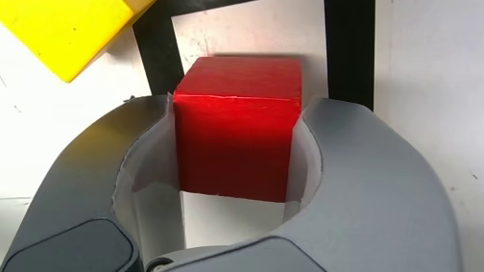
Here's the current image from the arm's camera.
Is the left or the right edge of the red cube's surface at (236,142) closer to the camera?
right
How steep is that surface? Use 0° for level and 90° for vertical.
7 deg
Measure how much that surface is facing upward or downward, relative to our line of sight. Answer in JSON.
{"direction": "down", "degrees": 26}
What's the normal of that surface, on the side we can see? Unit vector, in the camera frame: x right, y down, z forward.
(-0.12, 0.42, -0.90)
